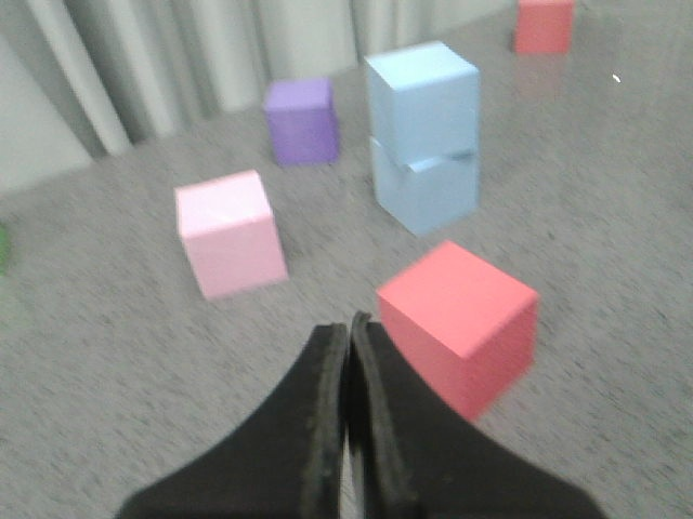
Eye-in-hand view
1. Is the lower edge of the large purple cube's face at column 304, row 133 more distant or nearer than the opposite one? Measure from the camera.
More distant.
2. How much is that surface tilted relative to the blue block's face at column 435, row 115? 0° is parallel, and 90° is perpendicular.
21 degrees.
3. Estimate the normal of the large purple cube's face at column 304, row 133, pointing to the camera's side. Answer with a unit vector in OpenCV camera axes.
x=-0.05, y=0.67, z=-0.74
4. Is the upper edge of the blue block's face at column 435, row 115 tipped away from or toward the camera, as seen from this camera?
Toward the camera.
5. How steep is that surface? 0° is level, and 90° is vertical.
88 degrees.
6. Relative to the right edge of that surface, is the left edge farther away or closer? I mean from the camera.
Closer.
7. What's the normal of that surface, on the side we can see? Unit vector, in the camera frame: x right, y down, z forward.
x=0.31, y=0.58, z=-0.75
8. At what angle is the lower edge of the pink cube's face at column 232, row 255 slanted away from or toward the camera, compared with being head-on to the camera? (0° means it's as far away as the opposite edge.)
37 degrees away from the camera.
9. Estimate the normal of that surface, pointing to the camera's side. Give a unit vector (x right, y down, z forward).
x=0.27, y=0.60, z=-0.75
